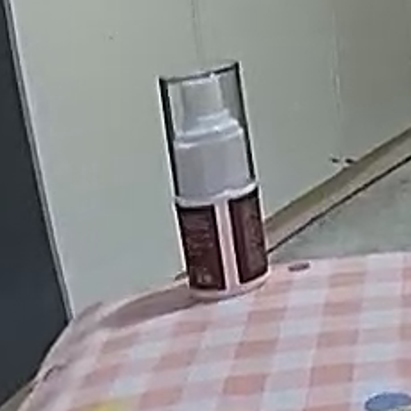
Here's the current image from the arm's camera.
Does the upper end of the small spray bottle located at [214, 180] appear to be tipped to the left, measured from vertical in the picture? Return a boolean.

true

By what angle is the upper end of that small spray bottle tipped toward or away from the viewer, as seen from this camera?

5 degrees toward

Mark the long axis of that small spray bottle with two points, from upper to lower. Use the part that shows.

[196, 69] and [233, 291]

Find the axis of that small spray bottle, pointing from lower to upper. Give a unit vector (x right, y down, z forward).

(-0.20, -0.97, -0.11)

